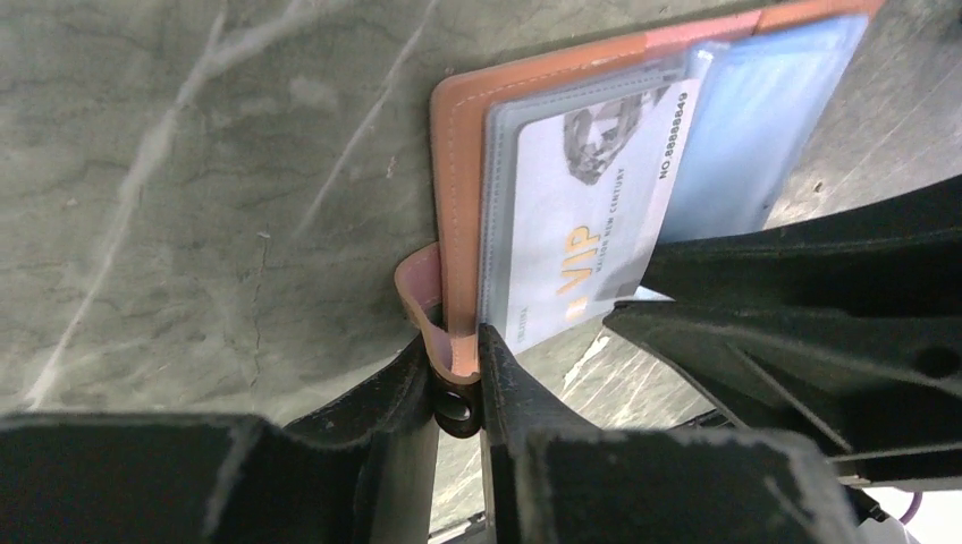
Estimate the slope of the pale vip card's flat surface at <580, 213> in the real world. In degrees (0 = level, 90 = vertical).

3 deg

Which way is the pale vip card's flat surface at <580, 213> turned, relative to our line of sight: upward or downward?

down

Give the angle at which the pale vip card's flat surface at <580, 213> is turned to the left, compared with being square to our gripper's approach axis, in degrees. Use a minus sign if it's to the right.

-29

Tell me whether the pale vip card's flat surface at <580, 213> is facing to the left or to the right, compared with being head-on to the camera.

right

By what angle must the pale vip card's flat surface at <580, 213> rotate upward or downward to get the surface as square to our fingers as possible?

turn it down by 8 deg

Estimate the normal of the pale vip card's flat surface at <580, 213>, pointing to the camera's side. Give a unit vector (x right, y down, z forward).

(0.48, 0.59, -0.65)

